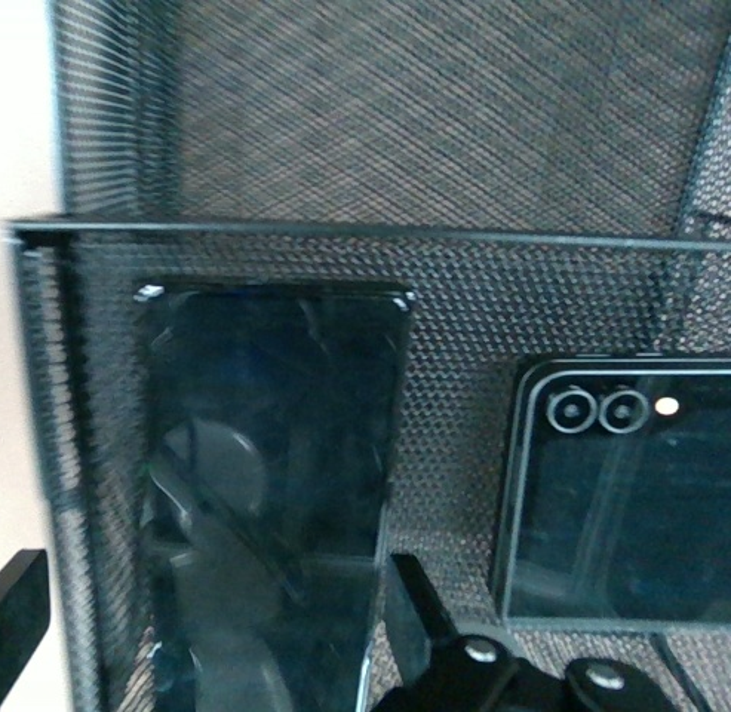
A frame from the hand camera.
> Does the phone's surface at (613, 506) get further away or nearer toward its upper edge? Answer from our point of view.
Nearer.
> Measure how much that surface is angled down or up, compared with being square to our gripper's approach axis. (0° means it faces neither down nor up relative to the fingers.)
Down by 9 degrees.
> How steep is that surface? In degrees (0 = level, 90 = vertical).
4 degrees.
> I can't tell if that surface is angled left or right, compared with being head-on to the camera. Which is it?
Right.
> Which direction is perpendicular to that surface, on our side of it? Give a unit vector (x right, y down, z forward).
(0.09, 0.26, -0.96)
